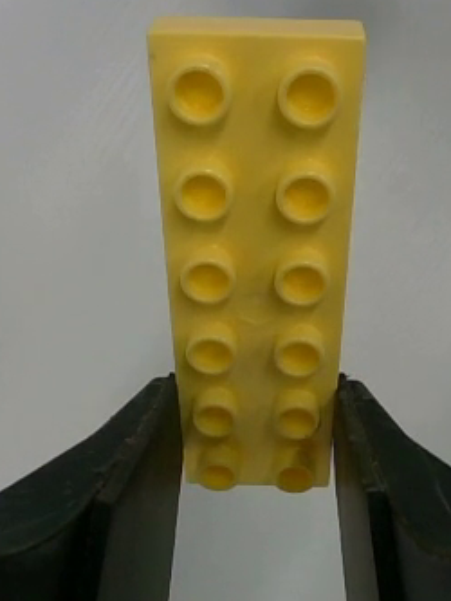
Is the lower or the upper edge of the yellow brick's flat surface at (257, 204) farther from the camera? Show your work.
Normal (right, down, forward): x=-0.12, y=0.55, z=-0.83
Result: The lower edge.
